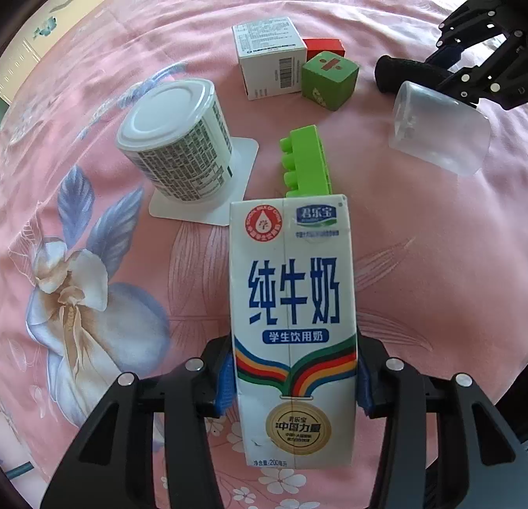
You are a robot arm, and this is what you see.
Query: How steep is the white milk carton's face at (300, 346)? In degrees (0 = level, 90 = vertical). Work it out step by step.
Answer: Normal (right, down, forward): [-0.18, -0.17, -0.97]
Up: [-0.17, -0.21, -0.96]
Result: 3 degrees
